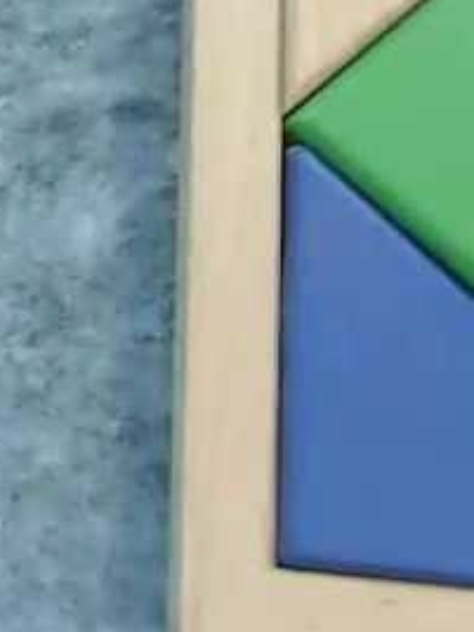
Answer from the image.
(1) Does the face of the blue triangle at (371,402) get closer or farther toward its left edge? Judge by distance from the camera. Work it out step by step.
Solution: Normal (right, down, forward): x=0.18, y=-0.20, z=-0.96
Result: Closer
